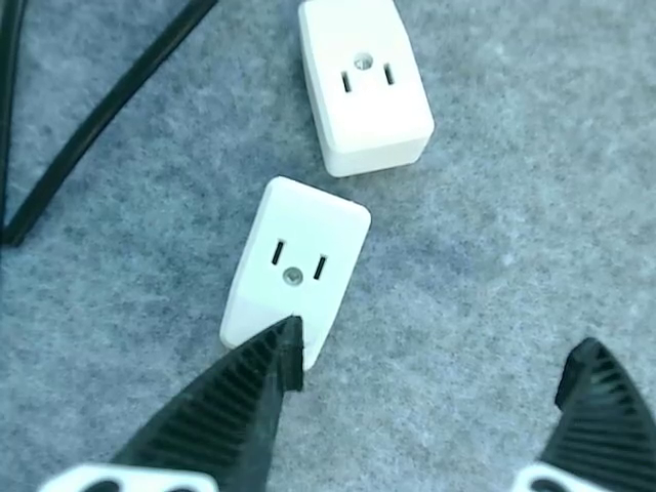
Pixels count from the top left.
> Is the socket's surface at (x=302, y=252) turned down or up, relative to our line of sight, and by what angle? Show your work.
Normal (right, down, forward): [0.05, 0.01, -1.00]
Result: 1° down
